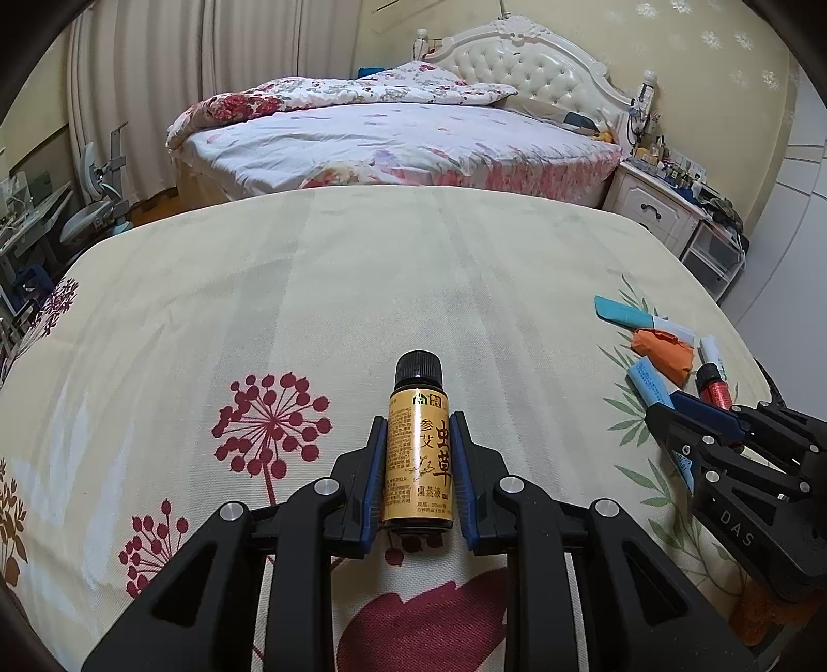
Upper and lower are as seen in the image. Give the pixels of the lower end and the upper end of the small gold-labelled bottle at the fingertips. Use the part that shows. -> (x=413, y=535) and (x=420, y=350)
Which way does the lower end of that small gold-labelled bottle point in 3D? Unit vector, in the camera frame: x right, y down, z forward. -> (-0.04, 0.71, -0.70)
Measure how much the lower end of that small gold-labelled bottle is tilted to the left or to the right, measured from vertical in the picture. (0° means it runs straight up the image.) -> left by 2 deg
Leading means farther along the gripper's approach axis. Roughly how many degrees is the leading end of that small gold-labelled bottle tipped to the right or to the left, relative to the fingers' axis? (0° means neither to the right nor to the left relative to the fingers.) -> right by 2 deg
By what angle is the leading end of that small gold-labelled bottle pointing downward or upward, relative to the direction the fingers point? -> up by 32 deg
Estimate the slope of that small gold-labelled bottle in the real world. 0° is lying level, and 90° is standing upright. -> 2 deg
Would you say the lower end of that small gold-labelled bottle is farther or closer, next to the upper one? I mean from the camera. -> closer
